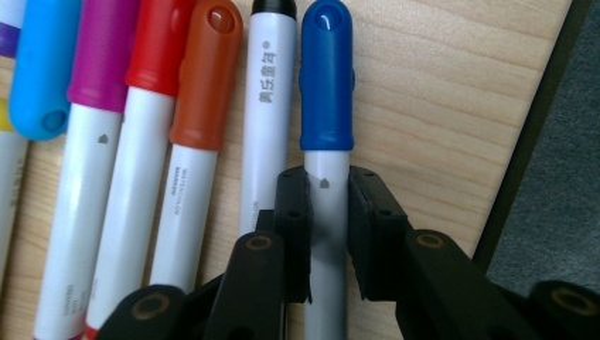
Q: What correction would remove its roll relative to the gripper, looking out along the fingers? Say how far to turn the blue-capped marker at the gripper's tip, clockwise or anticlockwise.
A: Turn it clockwise by 1 degree
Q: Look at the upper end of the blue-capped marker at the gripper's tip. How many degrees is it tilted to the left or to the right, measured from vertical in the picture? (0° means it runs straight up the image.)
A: 0 degrees
